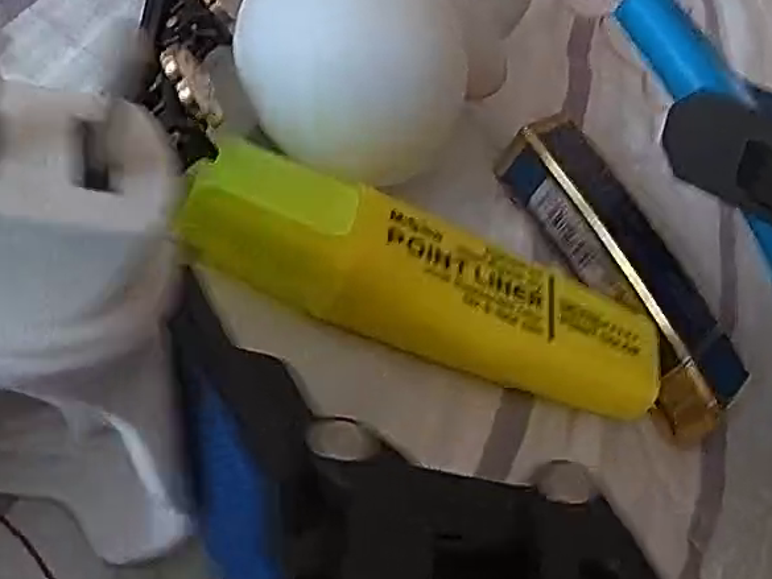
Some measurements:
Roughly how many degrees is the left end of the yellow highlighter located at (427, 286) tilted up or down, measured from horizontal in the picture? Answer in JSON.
{"direction": "up", "degrees": 22}

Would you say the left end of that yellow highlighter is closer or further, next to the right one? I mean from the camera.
closer

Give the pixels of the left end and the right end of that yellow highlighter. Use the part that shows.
(186, 186) and (662, 381)

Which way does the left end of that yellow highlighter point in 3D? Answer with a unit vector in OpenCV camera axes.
x=-0.88, y=-0.36, z=-0.32

